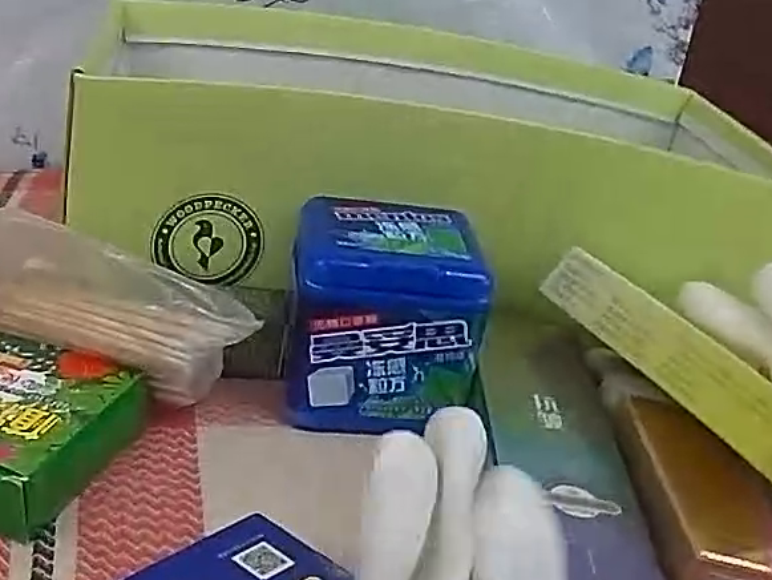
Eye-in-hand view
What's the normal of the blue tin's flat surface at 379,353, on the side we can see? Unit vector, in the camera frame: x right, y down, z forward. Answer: x=0.10, y=0.39, z=-0.91
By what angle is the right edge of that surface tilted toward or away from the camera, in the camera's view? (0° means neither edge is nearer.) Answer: 6° away
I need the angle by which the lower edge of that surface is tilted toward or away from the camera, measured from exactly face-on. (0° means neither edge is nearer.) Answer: 27° away
